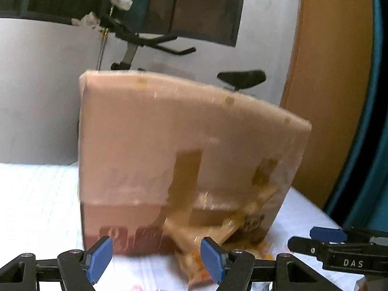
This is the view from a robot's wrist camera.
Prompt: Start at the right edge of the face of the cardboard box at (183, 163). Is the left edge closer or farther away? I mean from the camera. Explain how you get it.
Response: Normal (right, down, forward): (0.32, 0.37, -0.87)
Result: Closer

